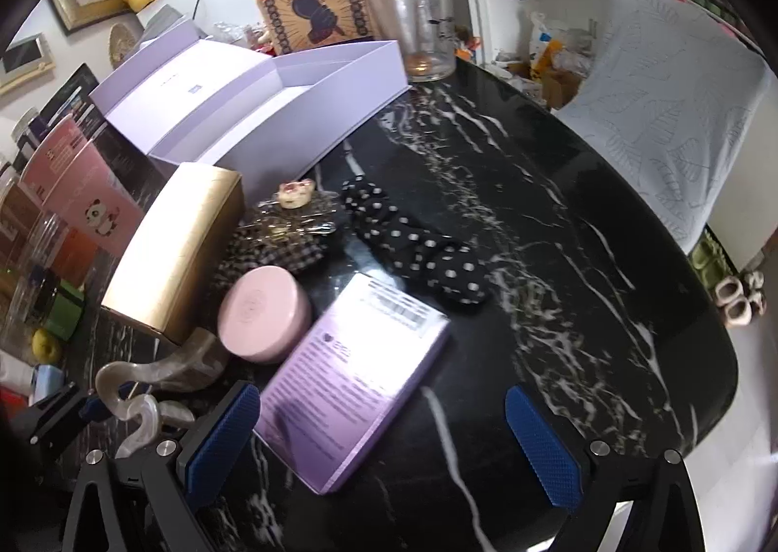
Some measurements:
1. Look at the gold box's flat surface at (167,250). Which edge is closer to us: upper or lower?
lower
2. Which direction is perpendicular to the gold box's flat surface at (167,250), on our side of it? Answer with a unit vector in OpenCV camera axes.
x=0.32, y=-0.39, z=-0.86
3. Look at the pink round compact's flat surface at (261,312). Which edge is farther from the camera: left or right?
left
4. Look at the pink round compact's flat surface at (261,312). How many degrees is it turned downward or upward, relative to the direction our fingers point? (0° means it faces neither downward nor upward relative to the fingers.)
40 degrees up
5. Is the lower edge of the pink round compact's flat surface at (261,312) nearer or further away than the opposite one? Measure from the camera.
nearer
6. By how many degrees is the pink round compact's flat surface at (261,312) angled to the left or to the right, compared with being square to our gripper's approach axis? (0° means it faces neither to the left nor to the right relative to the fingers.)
15 degrees left
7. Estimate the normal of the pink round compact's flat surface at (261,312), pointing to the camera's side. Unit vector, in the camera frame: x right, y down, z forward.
x=-0.17, y=-0.48, z=-0.86
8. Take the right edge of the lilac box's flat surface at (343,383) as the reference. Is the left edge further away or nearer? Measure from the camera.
further away
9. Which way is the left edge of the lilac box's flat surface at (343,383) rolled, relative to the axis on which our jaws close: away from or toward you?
away
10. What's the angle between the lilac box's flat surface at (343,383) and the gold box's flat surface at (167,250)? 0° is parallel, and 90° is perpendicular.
32 degrees
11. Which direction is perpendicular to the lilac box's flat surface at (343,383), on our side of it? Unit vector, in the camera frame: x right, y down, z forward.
x=-0.21, y=-0.51, z=-0.83
